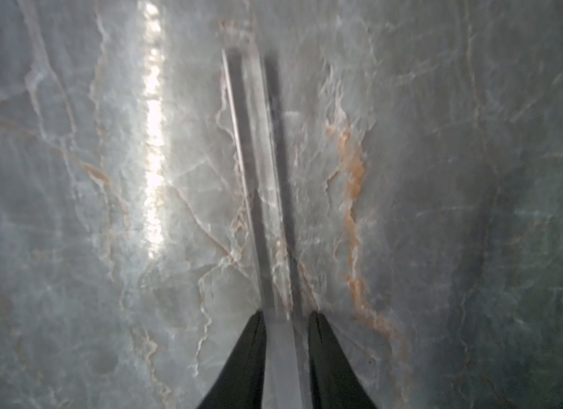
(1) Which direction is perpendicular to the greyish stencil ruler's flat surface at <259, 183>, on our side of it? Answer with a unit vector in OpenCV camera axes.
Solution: x=0.01, y=0.29, z=-0.96
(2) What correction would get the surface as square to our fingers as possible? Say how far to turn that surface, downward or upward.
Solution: turn it 11° downward
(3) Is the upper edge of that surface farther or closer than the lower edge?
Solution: closer
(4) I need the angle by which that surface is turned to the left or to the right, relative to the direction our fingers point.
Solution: 2° to the right
